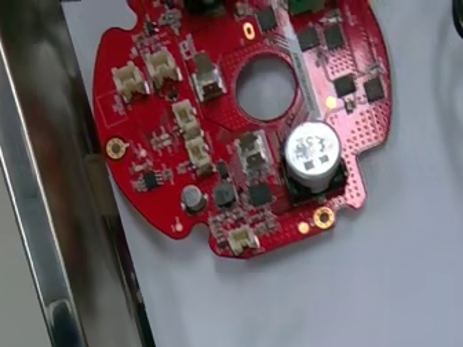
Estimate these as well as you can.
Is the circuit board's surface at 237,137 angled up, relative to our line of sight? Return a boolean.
true
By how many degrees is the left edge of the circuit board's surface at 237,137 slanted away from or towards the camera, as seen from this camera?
7 degrees away from the camera
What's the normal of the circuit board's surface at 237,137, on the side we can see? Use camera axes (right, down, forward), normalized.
[-0.12, -0.29, -0.95]
